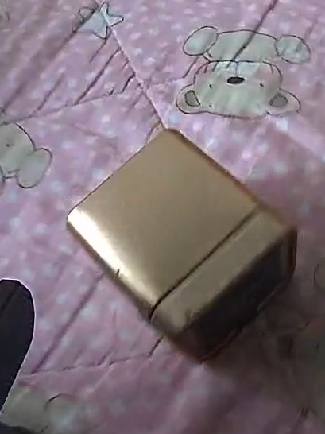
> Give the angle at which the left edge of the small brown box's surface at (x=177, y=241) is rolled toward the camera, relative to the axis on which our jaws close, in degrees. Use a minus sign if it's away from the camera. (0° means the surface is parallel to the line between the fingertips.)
-8
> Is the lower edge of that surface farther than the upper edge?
No.
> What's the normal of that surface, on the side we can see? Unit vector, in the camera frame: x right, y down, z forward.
[-0.17, -0.42, -0.89]
